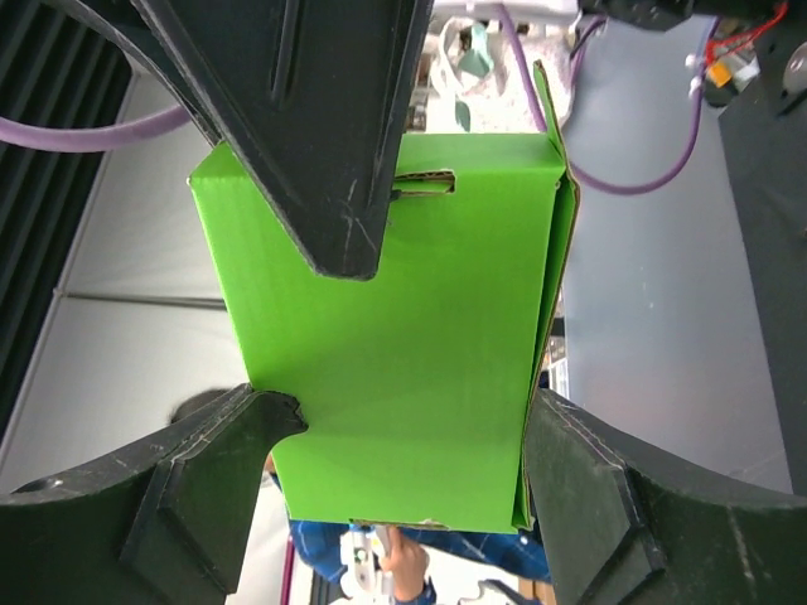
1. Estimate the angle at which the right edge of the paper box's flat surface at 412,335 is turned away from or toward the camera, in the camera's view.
toward by 7°
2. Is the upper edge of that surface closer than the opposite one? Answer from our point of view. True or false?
true
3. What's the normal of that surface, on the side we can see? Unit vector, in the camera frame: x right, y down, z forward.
x=-0.11, y=0.61, z=-0.78
